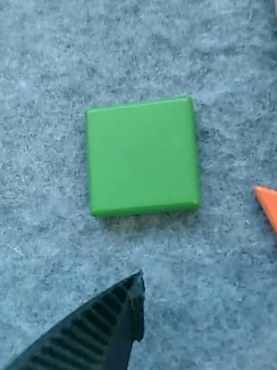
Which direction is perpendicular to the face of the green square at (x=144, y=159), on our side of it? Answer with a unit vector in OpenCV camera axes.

(-0.21, -0.18, -0.96)

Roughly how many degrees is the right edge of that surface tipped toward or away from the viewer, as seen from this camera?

11° toward the viewer.

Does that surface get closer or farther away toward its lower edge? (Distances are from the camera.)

Closer.

